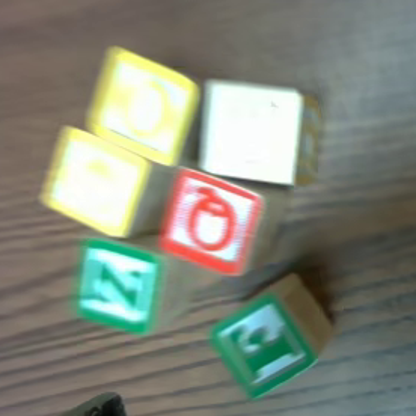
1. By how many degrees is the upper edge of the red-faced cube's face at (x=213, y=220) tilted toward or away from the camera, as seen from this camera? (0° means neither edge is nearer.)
7 deg toward
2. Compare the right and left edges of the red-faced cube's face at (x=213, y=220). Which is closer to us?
right
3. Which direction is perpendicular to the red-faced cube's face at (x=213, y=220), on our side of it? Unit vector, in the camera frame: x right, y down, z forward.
x=-0.39, y=0.09, z=-0.91
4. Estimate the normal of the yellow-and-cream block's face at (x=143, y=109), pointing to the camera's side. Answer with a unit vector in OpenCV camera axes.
x=-0.42, y=0.08, z=-0.90
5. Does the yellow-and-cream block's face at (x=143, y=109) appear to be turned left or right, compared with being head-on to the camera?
left
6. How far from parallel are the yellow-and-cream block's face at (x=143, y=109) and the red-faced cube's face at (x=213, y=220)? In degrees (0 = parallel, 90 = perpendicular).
2 deg
